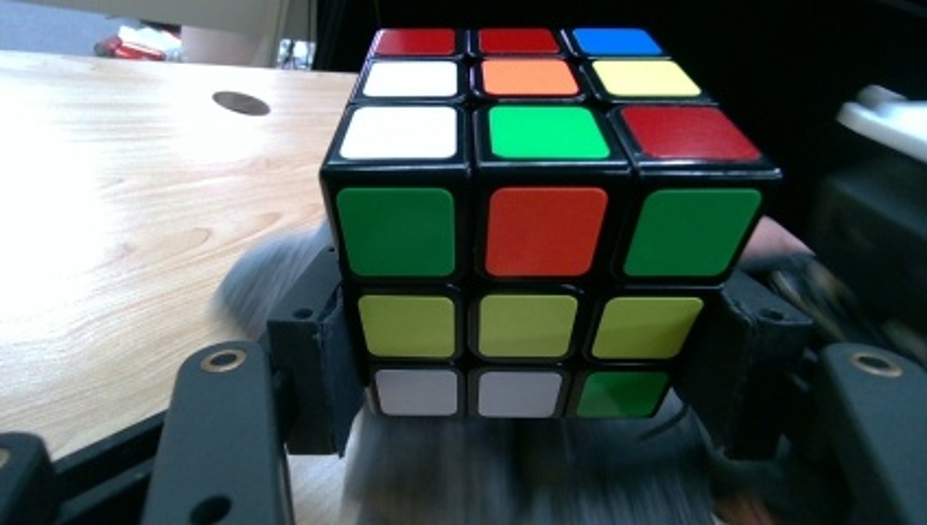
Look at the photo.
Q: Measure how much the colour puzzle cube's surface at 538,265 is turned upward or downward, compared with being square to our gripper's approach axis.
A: down by 21°
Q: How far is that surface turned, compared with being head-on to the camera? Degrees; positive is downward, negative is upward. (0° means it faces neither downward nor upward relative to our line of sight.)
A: 39
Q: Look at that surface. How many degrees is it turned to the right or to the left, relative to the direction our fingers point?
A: left by 1°
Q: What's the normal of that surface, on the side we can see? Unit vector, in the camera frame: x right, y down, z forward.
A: [-0.02, 0.63, -0.78]
